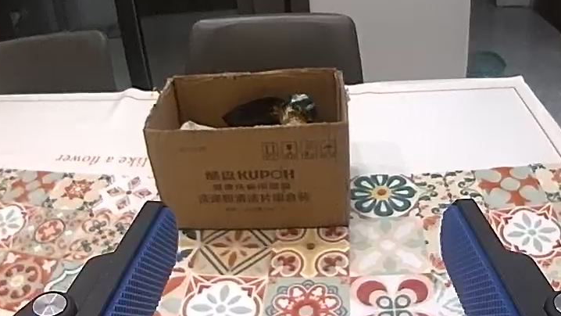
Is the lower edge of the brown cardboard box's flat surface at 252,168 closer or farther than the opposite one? Farther
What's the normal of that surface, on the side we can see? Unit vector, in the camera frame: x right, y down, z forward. (-0.06, 0.57, -0.82)
